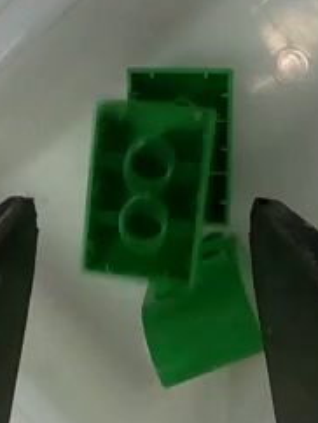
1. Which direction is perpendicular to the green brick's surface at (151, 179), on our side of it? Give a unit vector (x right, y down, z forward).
(-0.16, 0.06, -0.99)
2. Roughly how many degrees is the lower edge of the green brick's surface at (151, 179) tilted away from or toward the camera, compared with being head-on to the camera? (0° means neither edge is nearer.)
1° away from the camera
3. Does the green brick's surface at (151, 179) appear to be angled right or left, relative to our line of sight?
Left
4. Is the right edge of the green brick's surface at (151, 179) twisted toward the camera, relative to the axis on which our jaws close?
Yes
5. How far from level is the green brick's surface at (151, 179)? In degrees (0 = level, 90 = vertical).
11°
